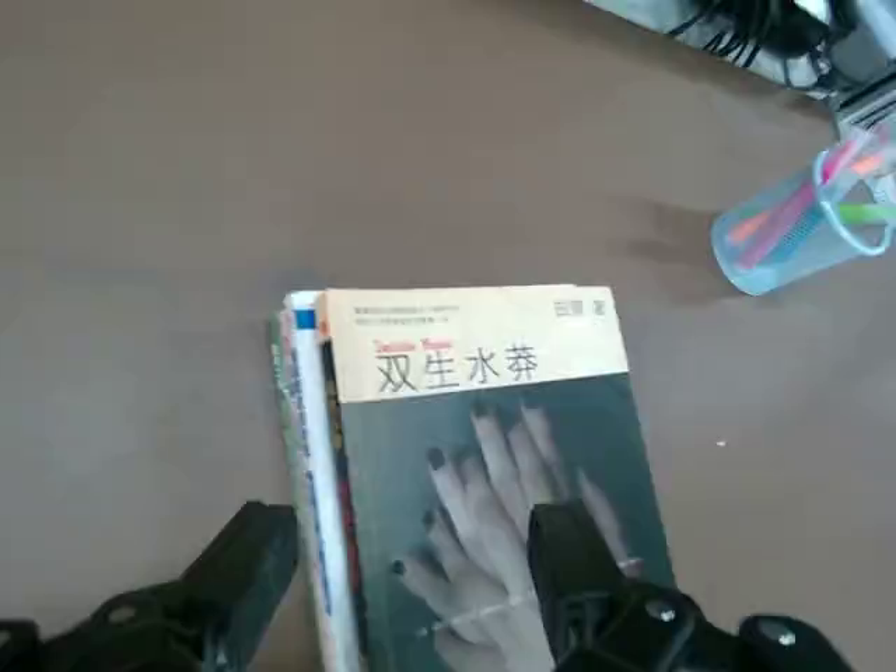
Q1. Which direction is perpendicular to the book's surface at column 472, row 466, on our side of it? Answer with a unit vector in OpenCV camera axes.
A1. (0.41, -0.28, -0.86)

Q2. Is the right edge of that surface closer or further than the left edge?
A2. further

